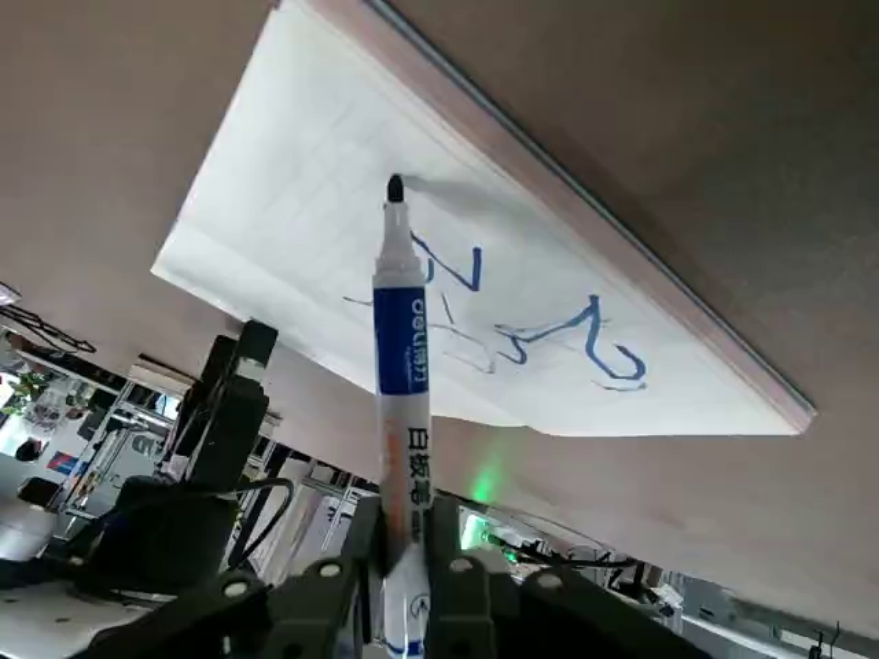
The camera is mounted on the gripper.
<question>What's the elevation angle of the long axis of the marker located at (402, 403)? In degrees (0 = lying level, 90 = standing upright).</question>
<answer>56 deg</answer>
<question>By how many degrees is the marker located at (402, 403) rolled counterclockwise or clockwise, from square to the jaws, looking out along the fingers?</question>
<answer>counterclockwise by 1 deg</answer>
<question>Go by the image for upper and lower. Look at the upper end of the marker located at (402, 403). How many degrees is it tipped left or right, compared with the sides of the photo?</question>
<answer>left by 2 deg</answer>
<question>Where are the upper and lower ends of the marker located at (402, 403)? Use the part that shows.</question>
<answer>(393, 175) and (413, 656)</answer>
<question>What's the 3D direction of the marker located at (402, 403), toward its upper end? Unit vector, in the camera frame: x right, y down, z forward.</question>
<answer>[-0.03, -1.00, -0.06]</answer>
